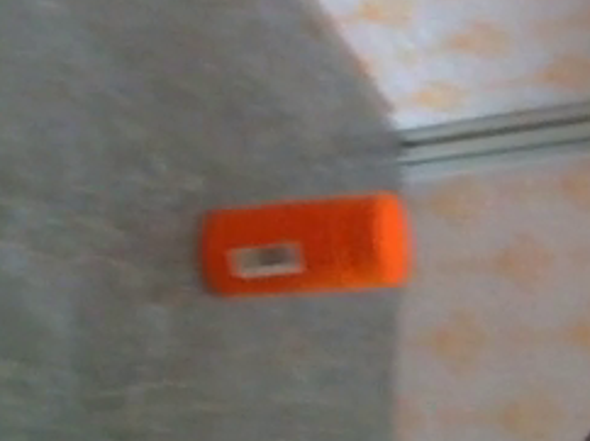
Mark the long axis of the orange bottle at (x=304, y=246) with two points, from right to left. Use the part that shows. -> (x=409, y=237) and (x=200, y=256)
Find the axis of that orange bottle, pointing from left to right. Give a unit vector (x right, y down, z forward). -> [0.91, -0.09, -0.41]
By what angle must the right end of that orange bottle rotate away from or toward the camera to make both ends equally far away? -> turn it 24° away from the camera
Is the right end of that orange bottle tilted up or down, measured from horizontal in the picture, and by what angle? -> 5° up
